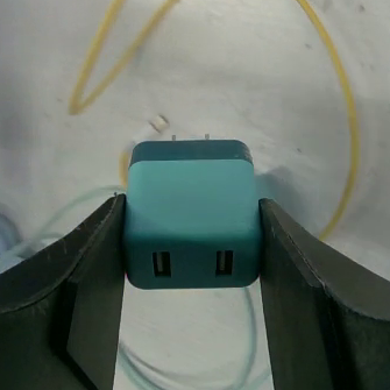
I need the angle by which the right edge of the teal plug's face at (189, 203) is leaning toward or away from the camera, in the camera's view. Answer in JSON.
{"direction": "none", "degrees": 0}
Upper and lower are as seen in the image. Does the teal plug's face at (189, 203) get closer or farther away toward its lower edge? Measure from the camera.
closer
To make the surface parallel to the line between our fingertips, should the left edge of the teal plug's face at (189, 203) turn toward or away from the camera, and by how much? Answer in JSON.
{"turn": "none", "degrees": 0}
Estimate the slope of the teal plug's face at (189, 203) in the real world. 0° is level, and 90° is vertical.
61 degrees
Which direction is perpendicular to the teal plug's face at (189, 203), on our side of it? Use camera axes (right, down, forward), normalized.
(0.00, -0.67, -0.74)
